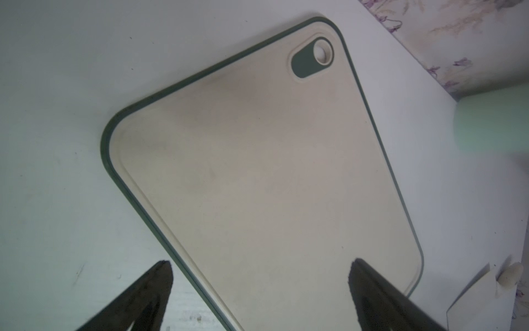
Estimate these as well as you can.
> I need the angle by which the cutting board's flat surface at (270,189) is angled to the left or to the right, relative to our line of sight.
24 degrees to the right
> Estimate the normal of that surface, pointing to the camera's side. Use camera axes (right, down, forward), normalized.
[0.38, -0.01, -0.93]
